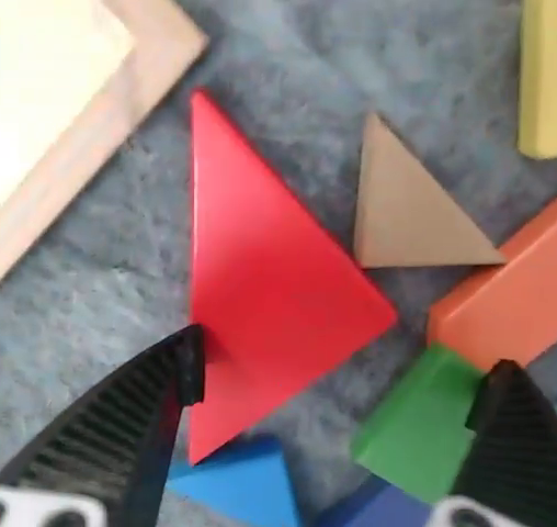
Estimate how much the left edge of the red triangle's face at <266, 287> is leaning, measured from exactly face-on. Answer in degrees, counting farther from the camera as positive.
-2
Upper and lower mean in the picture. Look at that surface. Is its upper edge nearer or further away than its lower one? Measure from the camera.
nearer
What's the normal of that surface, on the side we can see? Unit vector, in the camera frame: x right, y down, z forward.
x=0.06, y=0.35, z=-0.94
